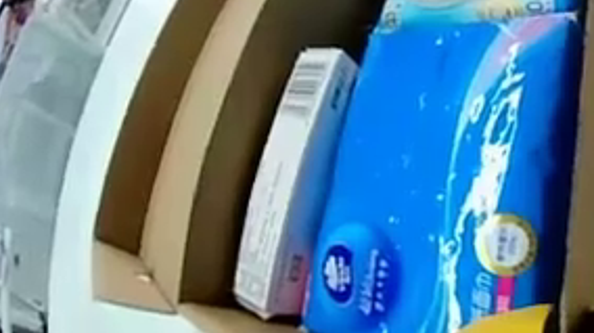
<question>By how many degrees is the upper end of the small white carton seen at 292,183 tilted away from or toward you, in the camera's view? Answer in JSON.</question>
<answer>{"direction": "away", "degrees": 6}</answer>
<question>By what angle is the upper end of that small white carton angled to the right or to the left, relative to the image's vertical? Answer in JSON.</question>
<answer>{"direction": "right", "degrees": 14}</answer>
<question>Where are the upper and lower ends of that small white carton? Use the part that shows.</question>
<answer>334,49 and 266,319</answer>
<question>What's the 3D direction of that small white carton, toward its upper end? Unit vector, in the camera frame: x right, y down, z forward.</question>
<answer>x=0.29, y=-0.95, z=0.13</answer>
